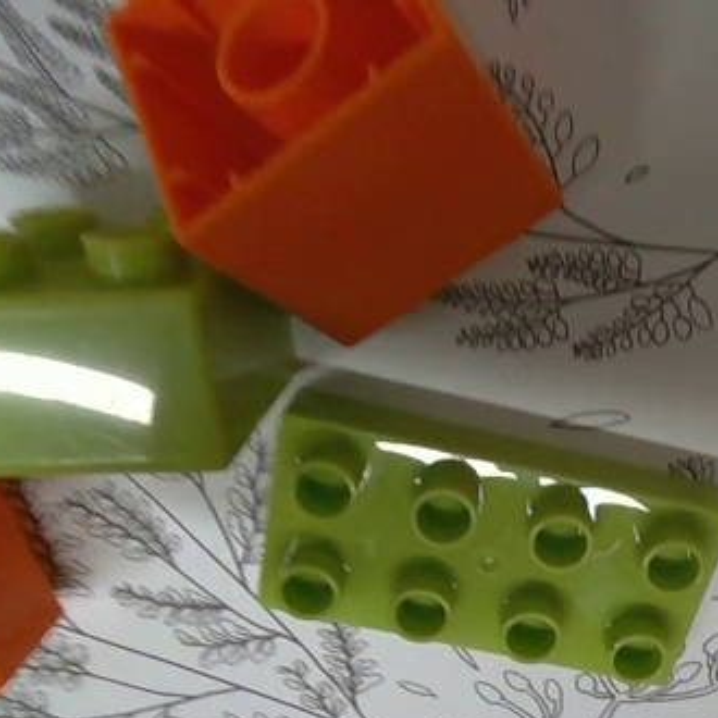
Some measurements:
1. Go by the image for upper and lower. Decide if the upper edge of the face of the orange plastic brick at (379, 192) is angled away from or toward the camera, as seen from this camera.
toward the camera
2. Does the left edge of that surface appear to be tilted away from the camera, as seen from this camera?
no
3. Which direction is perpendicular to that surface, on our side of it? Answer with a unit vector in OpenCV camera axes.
[0.28, 0.75, -0.60]
